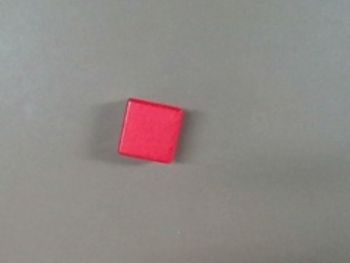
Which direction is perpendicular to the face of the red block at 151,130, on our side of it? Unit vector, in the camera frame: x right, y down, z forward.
(0.08, 0.00, -1.00)
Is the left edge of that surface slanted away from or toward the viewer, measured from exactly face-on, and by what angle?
2° toward the viewer.
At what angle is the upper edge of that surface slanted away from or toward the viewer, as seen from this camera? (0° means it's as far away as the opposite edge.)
0°.
